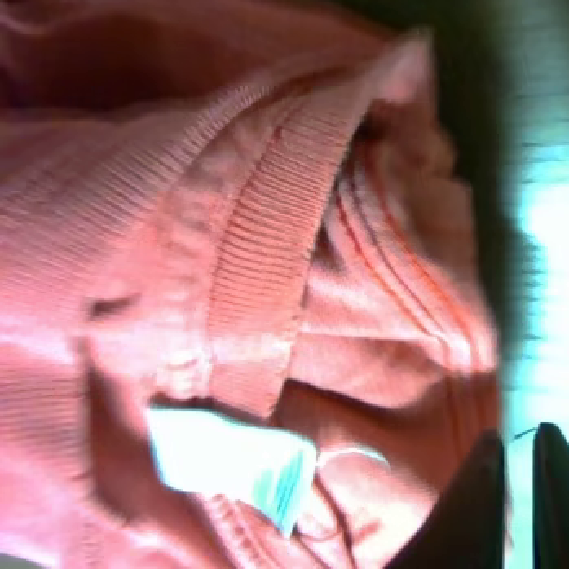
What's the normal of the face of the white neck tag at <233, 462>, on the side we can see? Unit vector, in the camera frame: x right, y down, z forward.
x=-0.29, y=0.53, z=-0.80
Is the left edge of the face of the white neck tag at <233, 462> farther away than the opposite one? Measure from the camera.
yes
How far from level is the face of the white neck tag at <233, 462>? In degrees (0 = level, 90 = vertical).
9 degrees
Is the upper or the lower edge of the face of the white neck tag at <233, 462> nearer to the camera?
upper
